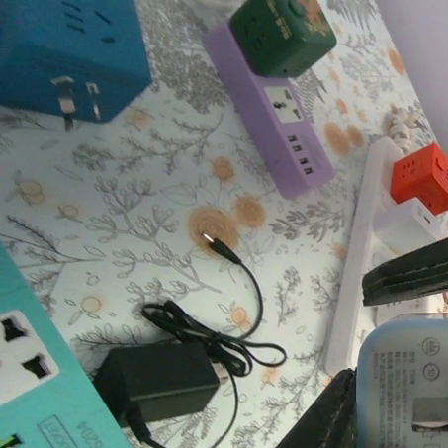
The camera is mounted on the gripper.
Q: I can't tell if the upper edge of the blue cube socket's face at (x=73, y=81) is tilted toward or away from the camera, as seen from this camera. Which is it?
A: toward the camera
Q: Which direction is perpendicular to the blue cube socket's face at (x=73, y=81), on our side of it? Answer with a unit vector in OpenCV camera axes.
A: x=0.21, y=0.93, z=-0.30
